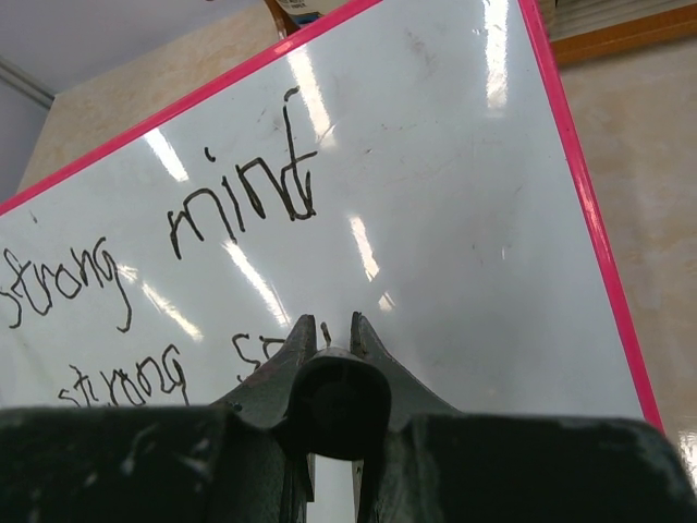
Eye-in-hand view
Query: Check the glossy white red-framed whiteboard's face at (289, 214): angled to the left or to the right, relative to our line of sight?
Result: to the left
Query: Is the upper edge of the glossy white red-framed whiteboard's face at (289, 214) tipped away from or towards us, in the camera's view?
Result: towards us
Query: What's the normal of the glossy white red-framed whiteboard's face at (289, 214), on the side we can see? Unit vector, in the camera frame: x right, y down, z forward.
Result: x=-0.27, y=0.26, z=-0.93
